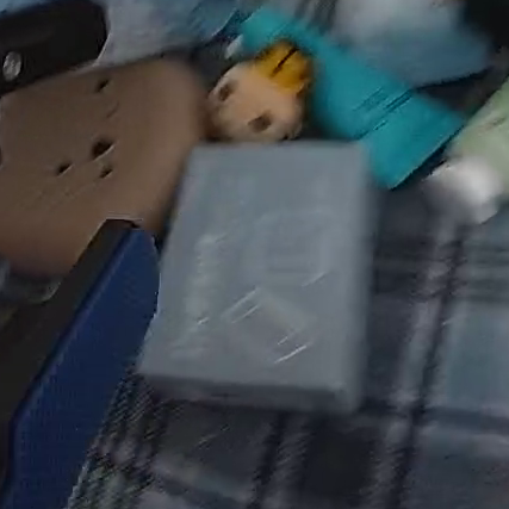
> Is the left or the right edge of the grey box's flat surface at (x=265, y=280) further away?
Left
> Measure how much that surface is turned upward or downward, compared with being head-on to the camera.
Up by 26 deg
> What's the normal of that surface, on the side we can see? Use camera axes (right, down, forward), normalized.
[-0.29, -0.45, -0.85]
